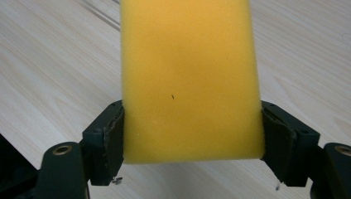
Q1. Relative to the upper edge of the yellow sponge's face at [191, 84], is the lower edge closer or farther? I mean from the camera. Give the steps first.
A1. Normal (right, down, forward): (0.00, -0.07, -1.00)
Result: Closer

